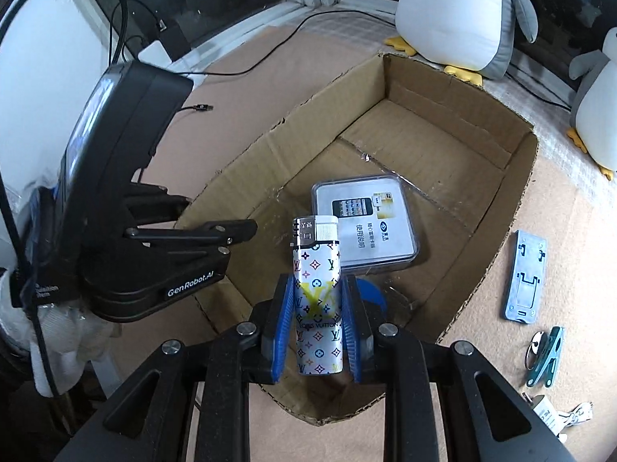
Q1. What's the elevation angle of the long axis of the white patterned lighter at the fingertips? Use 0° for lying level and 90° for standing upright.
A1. 13°

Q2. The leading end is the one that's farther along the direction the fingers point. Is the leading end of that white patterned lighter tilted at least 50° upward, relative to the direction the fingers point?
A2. yes

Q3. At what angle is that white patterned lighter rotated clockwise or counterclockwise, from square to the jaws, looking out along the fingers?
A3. 0°

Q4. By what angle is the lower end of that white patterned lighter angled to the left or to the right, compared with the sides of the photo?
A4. 0°

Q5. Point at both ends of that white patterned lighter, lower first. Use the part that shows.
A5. x=317, y=375 and x=317, y=216

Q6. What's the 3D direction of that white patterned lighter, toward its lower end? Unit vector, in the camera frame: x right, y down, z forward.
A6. (0.00, 0.99, -0.14)

